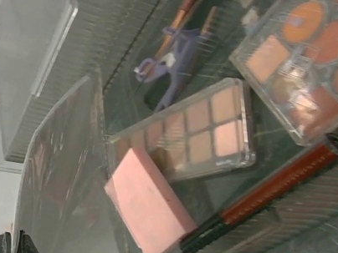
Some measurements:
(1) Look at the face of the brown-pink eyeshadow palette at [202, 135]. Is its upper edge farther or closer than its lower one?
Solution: farther
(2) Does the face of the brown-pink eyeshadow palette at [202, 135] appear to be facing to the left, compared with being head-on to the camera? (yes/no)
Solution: yes
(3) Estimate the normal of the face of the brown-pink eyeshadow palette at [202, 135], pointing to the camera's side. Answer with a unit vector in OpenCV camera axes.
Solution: [-0.74, -0.12, -0.66]
